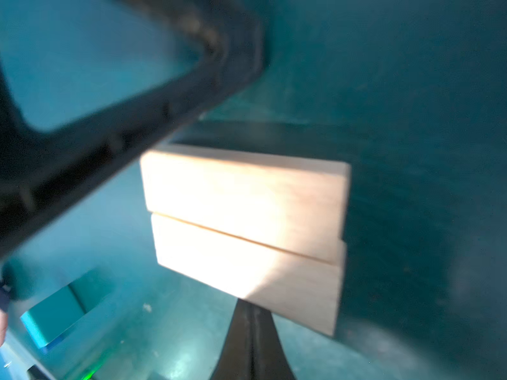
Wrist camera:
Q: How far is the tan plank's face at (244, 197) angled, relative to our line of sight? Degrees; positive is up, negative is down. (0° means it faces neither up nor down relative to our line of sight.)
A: -21
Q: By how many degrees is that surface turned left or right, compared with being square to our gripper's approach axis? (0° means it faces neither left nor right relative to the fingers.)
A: 26° left.
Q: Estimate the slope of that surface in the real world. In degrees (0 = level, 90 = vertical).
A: 2°.
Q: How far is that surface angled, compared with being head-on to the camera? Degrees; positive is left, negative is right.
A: 27
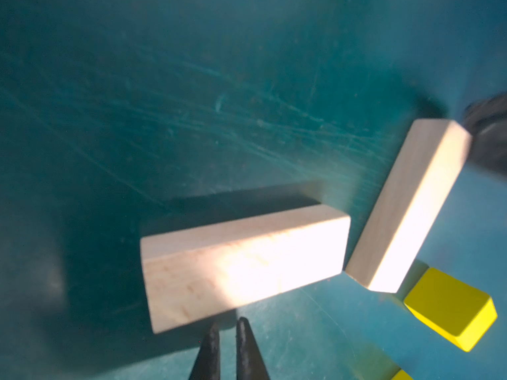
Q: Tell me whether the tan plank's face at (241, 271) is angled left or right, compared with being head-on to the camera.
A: Right.
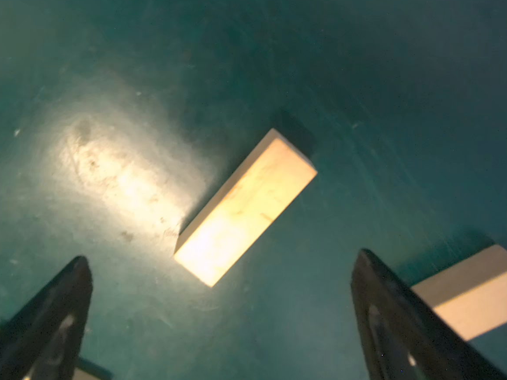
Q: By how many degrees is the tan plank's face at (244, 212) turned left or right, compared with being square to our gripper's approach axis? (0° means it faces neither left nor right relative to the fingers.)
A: 3° left.
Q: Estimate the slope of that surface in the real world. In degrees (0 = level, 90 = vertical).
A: 1°.
